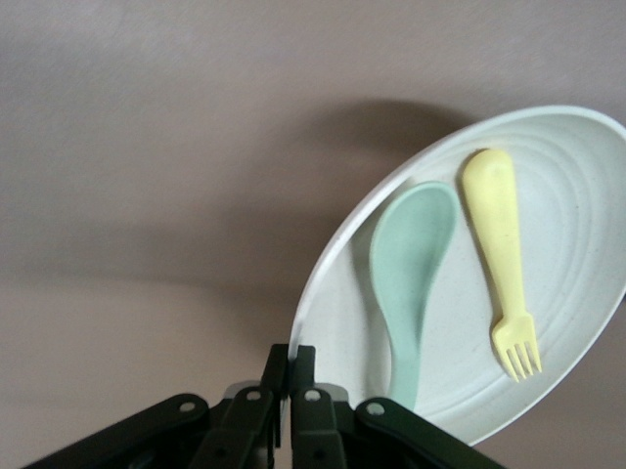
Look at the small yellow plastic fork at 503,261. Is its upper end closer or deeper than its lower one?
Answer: closer
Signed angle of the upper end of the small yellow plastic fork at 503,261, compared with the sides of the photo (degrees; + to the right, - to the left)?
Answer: -10
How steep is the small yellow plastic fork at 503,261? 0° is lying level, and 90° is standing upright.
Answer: 1 degree
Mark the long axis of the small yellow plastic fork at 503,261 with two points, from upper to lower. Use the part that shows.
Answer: 483,150 and 525,381
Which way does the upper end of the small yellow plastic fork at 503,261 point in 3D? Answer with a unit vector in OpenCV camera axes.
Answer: [-0.36, -0.85, -0.40]
